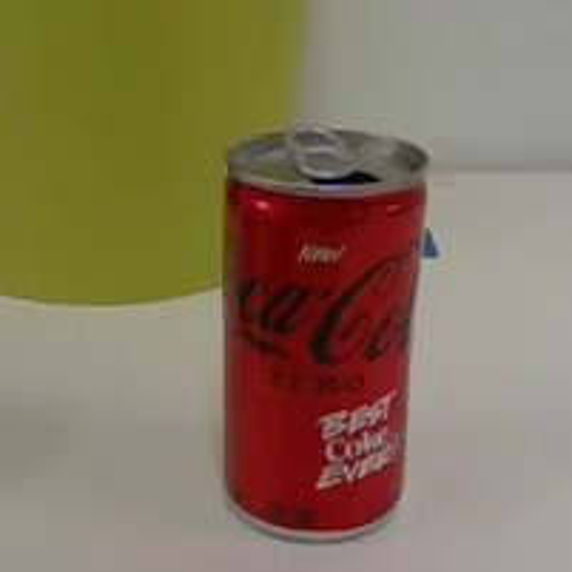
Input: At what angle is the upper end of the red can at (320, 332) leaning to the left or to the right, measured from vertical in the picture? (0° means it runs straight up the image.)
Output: 1° left
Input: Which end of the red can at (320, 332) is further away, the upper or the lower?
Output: Lower
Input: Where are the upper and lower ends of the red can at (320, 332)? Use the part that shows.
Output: (318, 129) and (322, 537)
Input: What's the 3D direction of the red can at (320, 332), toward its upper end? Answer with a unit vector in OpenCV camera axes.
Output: x=-0.02, y=-0.91, z=-0.41
